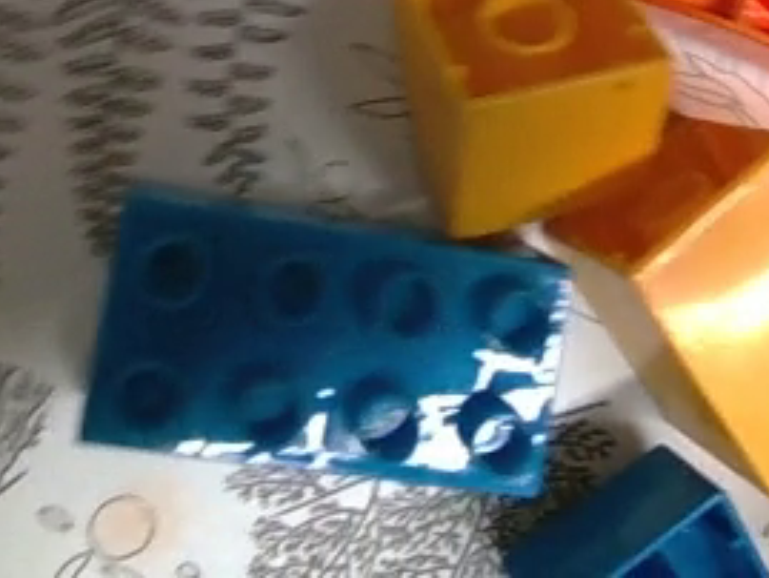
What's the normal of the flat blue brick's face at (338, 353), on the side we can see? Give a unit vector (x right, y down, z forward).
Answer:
x=0.22, y=0.13, z=-0.97
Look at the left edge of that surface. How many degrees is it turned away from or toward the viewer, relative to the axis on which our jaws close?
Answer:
13 deg toward.
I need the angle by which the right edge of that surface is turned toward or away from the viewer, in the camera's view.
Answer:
11 deg away.
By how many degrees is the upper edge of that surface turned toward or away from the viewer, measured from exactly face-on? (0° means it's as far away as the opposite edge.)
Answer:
10 deg toward.
